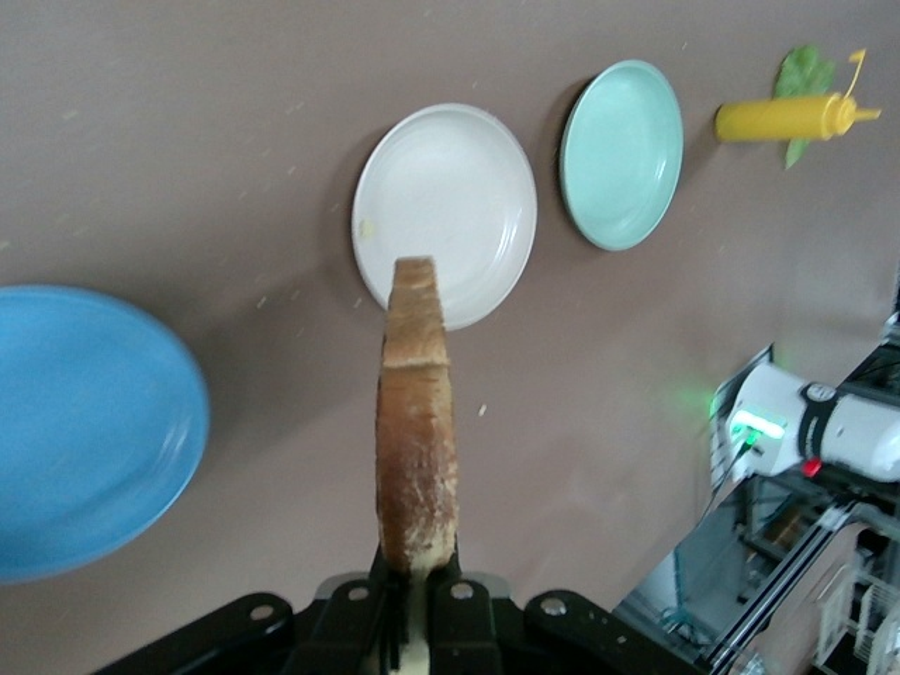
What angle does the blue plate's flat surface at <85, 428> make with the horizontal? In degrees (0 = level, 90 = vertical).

1 deg

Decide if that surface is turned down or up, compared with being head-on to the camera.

Down

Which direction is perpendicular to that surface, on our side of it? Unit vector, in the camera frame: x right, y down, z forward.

[0.56, 0.25, -0.79]

